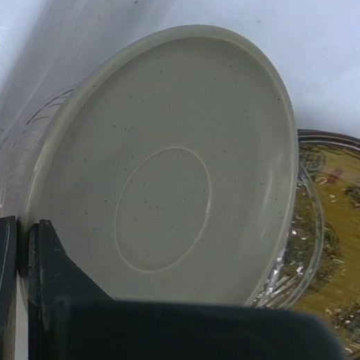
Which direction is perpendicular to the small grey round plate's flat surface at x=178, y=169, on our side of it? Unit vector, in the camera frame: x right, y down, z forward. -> x=0.63, y=0.27, z=-0.73
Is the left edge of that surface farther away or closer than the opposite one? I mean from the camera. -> Closer
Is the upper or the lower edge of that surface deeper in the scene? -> The lower edge
